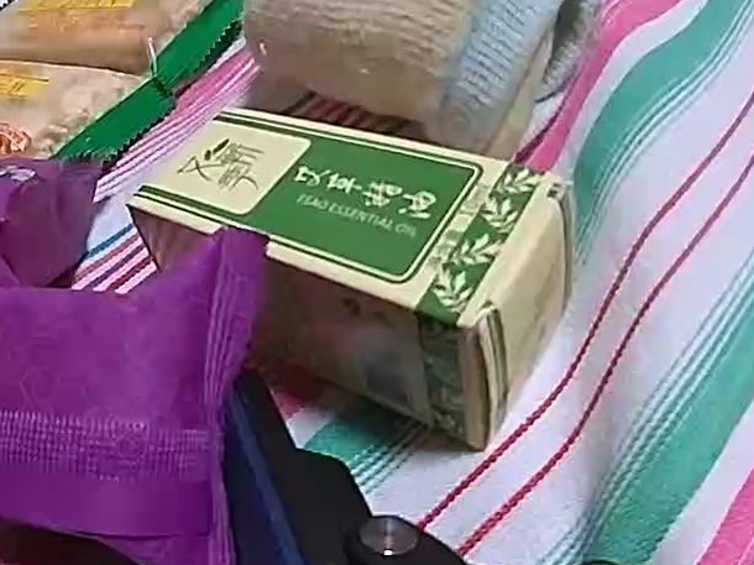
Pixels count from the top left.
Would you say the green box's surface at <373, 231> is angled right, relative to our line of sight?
No
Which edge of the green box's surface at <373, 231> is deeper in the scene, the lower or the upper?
Upper
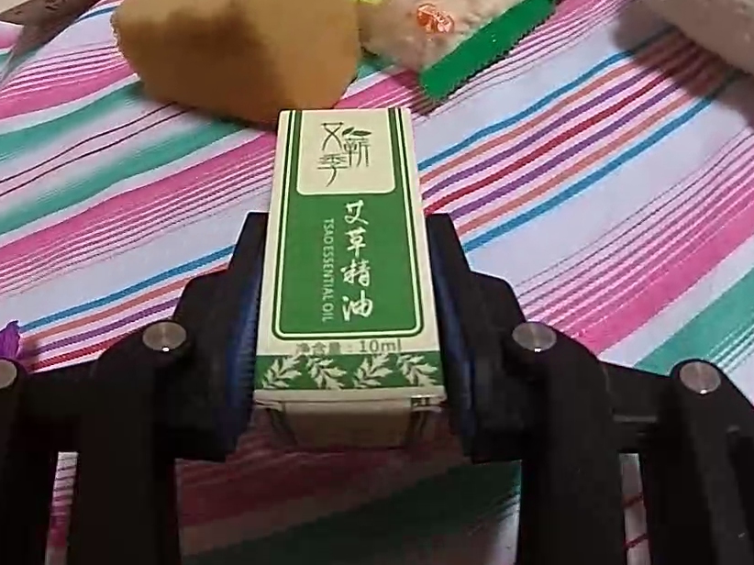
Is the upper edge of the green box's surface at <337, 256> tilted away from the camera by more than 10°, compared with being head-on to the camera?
Yes
